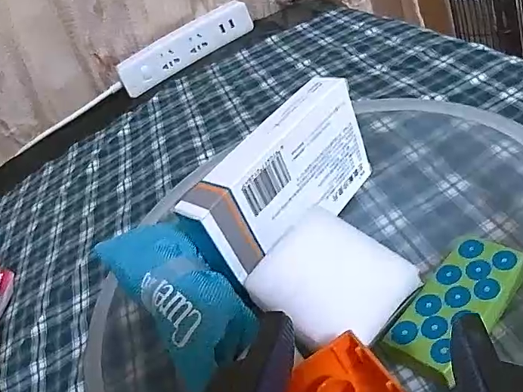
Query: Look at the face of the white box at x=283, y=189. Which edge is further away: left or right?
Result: Right.
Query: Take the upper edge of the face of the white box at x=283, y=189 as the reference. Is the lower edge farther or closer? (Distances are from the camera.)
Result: Farther.
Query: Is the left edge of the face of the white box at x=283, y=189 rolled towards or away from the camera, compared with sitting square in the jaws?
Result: Towards.
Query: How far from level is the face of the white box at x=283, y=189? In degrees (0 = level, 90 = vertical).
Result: 87°.
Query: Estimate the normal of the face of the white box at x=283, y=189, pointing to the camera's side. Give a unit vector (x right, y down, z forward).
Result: (0.70, 0.21, -0.69)
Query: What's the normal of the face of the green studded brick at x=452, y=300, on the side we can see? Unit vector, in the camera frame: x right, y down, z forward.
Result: (-0.37, -0.73, -0.58)
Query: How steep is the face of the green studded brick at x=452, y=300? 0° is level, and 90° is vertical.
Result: 3°.
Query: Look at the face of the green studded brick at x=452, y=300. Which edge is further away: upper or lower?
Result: Upper.
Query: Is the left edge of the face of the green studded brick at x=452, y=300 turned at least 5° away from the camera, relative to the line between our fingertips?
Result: Yep.
